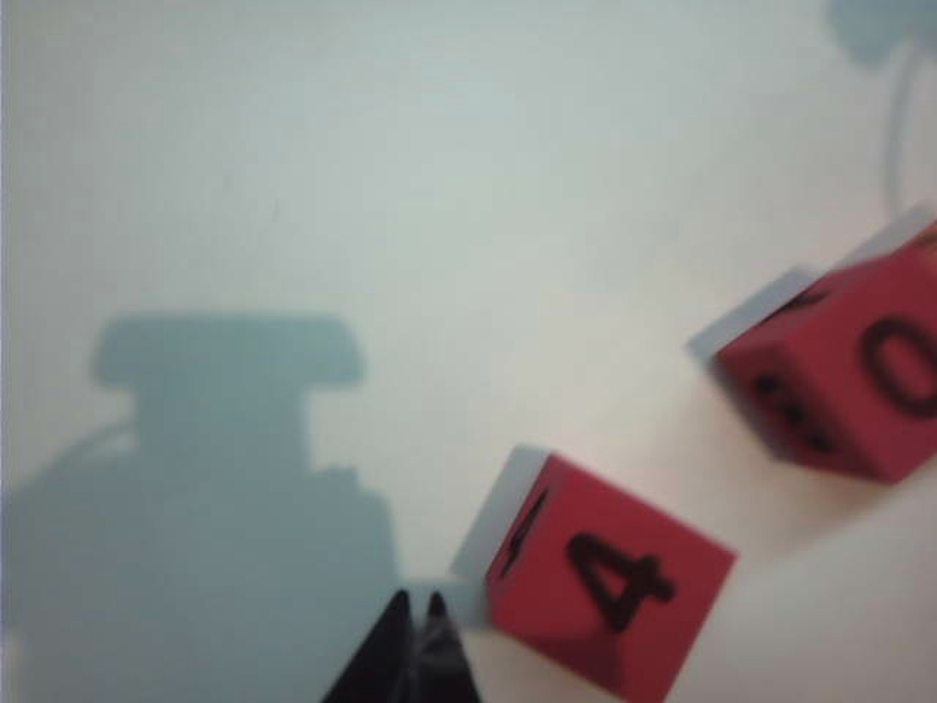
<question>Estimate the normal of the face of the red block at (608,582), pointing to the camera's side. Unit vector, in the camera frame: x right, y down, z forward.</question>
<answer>x=0.00, y=-0.09, z=-1.00</answer>
